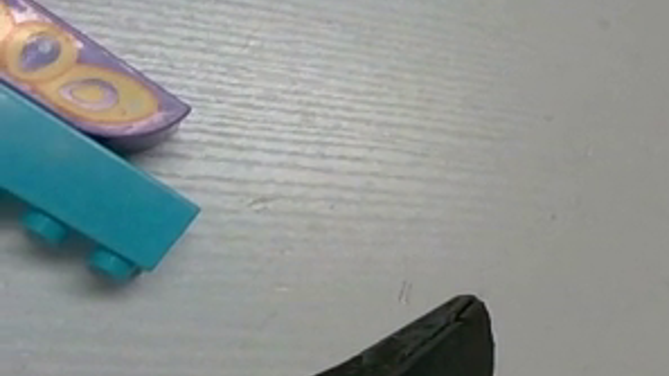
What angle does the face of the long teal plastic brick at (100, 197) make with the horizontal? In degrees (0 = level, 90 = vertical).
2 degrees

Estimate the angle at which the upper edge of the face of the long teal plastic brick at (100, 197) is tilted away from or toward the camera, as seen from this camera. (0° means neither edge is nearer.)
away from the camera by 4 degrees

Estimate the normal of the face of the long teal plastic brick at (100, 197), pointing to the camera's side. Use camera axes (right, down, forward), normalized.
(0.23, -0.07, -0.97)

